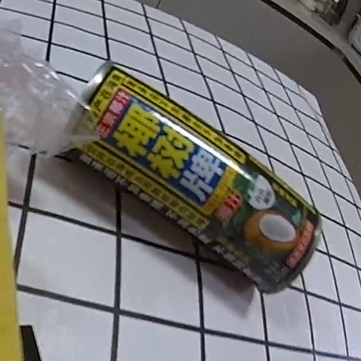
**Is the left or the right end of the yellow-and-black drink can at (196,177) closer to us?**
Left

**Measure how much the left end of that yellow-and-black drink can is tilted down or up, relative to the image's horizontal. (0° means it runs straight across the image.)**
Up by 37°

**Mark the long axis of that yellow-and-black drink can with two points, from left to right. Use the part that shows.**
(78,99) and (303,268)

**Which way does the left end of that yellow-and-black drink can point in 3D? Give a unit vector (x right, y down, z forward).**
x=-0.81, y=-0.56, z=-0.16

